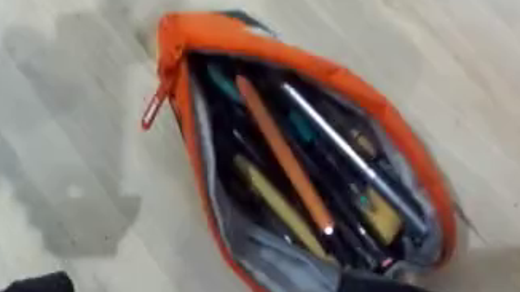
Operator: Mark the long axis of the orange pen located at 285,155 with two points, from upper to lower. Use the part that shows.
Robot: 238,75 and 331,234
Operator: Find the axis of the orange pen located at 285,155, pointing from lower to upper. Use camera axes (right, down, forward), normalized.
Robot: [-0.48, -0.82, 0.30]
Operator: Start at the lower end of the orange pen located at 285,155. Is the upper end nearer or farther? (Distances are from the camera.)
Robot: Farther
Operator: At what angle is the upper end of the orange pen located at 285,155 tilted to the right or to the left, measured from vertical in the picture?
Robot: 30° left
